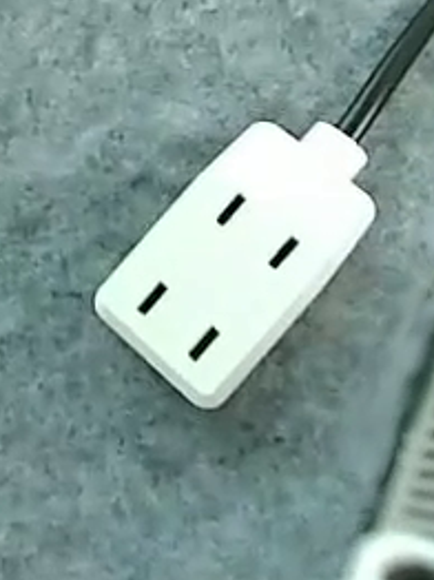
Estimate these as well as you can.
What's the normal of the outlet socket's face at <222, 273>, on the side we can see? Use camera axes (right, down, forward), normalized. x=-0.04, y=-0.10, z=-0.99
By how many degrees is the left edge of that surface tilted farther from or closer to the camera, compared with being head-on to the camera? 2° farther from the camera.
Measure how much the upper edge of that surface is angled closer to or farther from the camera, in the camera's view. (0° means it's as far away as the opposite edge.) 7° farther from the camera.
